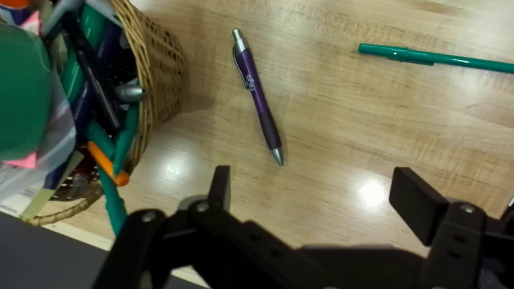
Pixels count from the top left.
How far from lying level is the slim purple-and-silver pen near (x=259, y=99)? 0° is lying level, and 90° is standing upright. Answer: 2 degrees
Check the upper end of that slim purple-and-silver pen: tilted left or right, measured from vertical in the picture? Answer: Left
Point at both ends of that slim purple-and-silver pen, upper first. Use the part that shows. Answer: (x=233, y=29) and (x=282, y=165)
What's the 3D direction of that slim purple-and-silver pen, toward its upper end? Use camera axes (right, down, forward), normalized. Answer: (-0.34, -0.93, -0.15)
